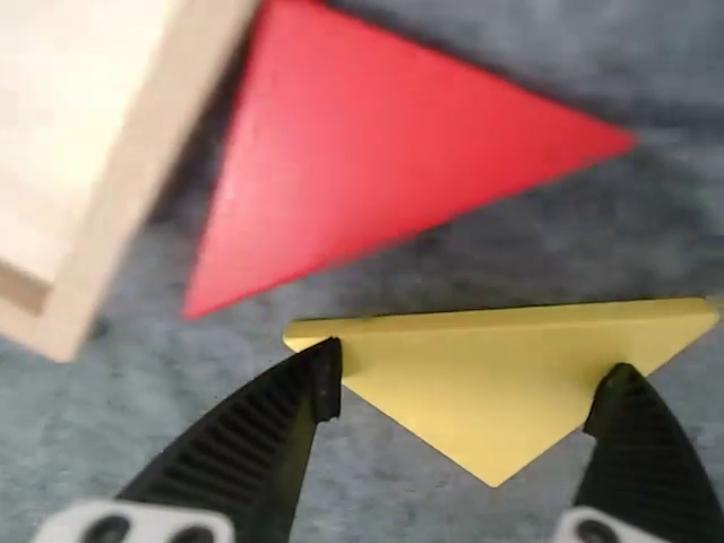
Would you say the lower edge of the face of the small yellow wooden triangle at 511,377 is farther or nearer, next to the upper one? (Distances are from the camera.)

farther

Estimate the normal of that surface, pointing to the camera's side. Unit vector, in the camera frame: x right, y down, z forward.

(-0.05, 0.52, -0.85)

